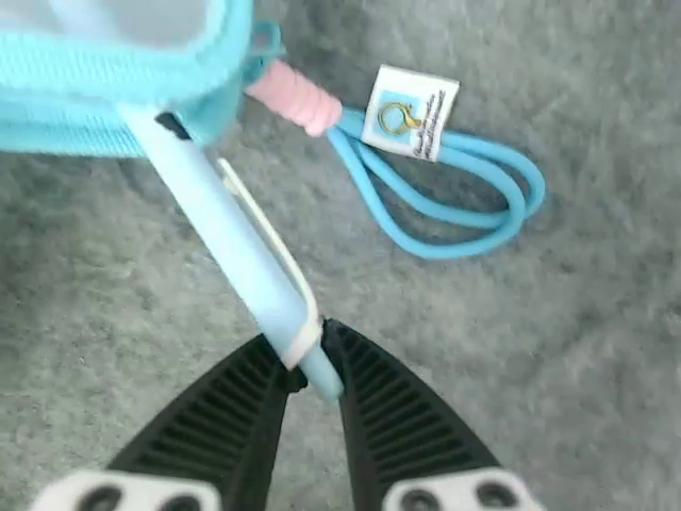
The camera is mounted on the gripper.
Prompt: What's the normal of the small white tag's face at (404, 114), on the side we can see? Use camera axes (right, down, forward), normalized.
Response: x=0.03, y=0.18, z=-0.98

